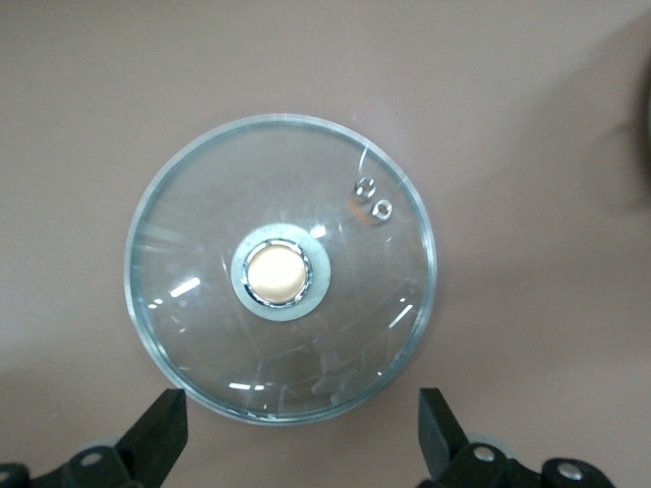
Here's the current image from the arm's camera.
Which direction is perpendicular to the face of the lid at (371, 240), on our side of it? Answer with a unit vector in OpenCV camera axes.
x=0.03, y=-0.02, z=-1.00
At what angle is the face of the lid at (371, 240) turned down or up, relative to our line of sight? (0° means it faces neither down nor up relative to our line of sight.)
Up by 2°
